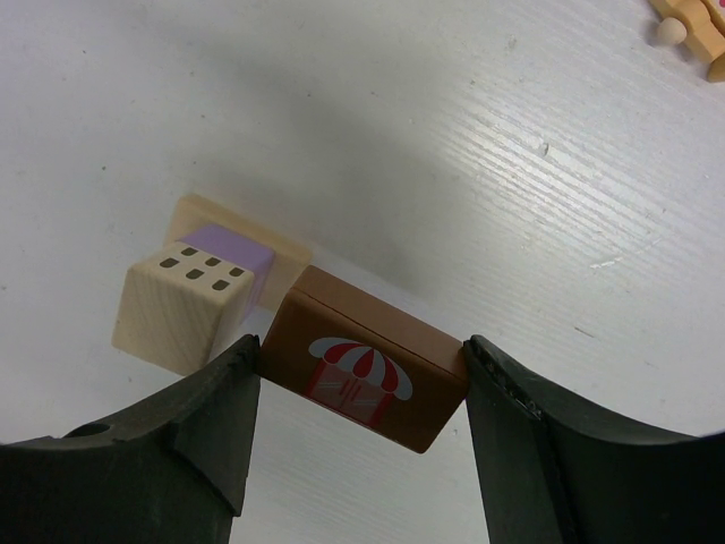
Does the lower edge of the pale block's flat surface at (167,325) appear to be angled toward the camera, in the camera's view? no
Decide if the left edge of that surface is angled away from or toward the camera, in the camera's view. away
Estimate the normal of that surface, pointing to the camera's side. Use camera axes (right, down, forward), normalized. x=-0.11, y=0.32, z=-0.94
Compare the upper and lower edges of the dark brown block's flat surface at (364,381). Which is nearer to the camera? upper
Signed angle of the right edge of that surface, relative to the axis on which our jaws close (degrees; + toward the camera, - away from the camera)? 7
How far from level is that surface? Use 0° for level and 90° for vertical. 1 degree
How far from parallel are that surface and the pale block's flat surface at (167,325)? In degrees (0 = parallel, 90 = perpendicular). 2 degrees
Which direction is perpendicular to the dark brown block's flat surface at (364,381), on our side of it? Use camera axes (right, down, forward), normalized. x=-0.13, y=0.29, z=-0.95
